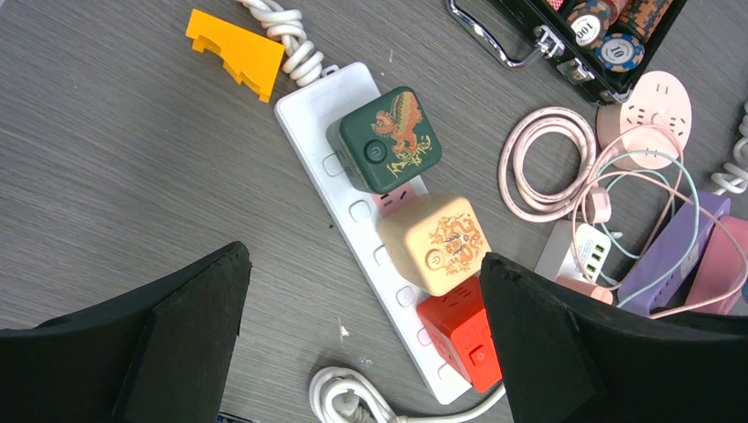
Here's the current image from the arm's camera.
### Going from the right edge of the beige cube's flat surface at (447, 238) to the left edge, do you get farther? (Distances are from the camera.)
No

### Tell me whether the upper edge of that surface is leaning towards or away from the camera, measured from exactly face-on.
Towards

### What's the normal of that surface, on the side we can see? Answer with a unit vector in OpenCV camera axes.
x=0.31, y=0.08, z=-0.95

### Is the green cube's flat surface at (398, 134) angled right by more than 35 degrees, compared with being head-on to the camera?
No

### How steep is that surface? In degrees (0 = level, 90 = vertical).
1 degree

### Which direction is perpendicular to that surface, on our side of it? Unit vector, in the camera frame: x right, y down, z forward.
x=0.28, y=0.11, z=-0.95

